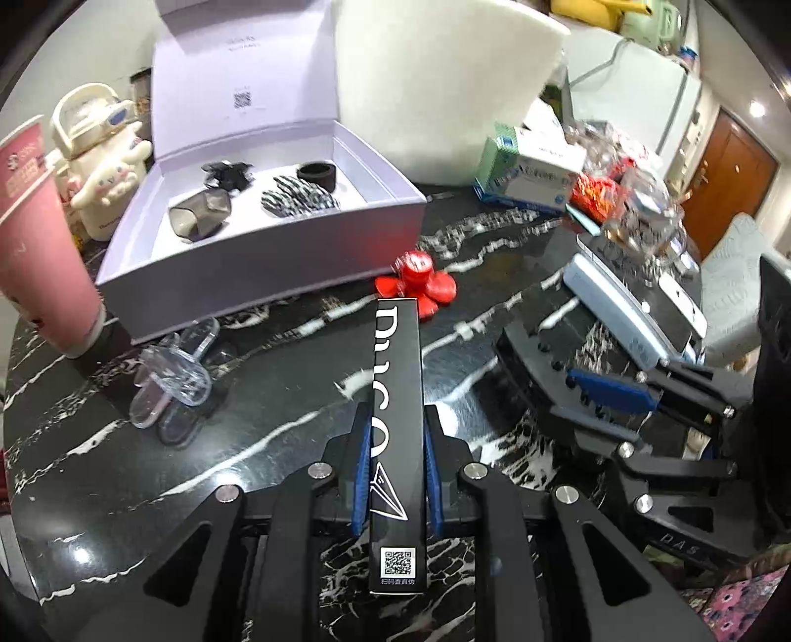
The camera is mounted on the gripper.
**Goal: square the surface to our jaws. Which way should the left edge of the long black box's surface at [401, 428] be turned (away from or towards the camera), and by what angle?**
Turn it towards the camera by 1 degree

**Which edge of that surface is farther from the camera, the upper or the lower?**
The upper edge

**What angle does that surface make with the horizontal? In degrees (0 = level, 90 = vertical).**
7 degrees

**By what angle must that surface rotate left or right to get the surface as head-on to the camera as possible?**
Turn it left by 1 degree

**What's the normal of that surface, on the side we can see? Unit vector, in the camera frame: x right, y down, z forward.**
[0.00, -0.60, -0.80]

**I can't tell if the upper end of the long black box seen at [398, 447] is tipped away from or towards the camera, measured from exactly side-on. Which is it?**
Away from the camera

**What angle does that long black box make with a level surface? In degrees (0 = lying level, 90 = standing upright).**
1 degree

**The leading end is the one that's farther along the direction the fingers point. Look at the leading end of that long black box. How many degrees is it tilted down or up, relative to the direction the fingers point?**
Up by 40 degrees

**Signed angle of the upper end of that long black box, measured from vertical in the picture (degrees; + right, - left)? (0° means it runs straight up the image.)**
0

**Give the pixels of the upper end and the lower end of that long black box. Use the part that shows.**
[397, 298] and [399, 594]

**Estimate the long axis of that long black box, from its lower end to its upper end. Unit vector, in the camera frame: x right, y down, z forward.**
[0.00, -0.79, 0.61]

